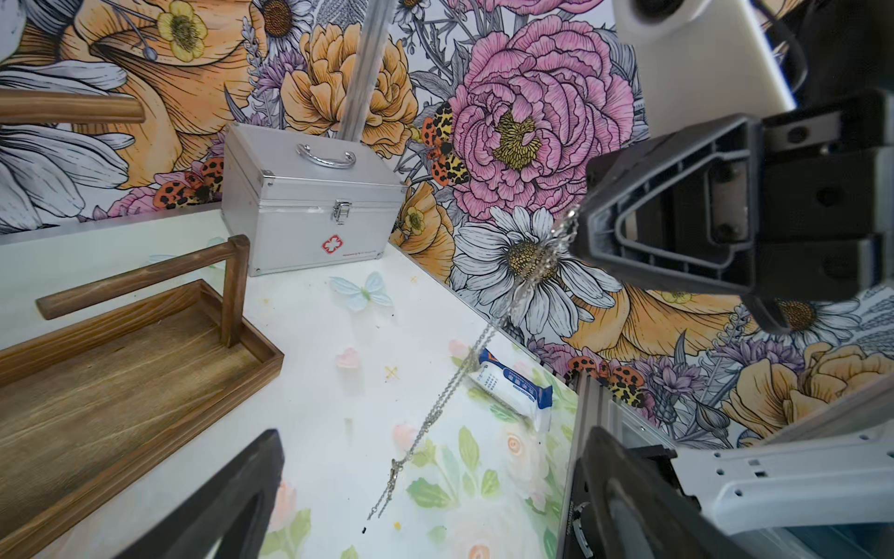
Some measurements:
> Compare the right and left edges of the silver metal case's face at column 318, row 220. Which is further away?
the right edge
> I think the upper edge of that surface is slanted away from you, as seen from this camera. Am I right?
no
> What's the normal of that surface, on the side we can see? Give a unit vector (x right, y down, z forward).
[0.62, 0.65, -0.44]
